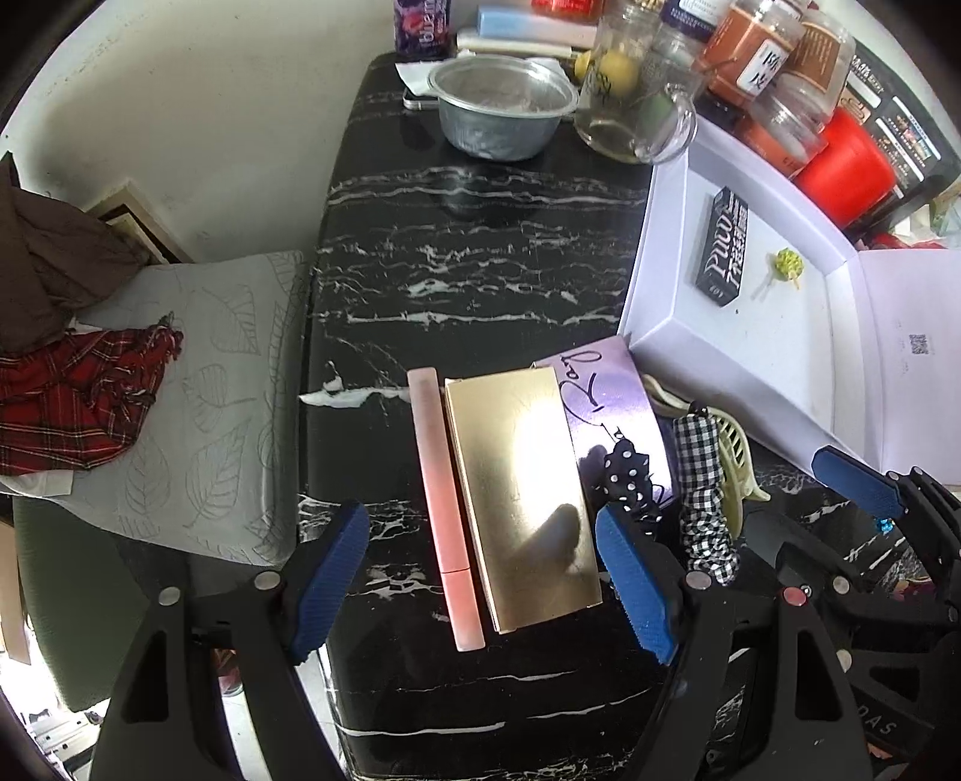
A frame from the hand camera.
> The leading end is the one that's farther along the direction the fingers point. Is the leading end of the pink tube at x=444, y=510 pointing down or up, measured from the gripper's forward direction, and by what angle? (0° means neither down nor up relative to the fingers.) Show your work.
Ends: upper x=421, y=368; lower x=472, y=650
Axis, lower to upper (right, down, forward): x=-0.18, y=-0.96, z=0.24
Fingers: x=-0.01, y=-0.22, z=0.97
Result: 63° up
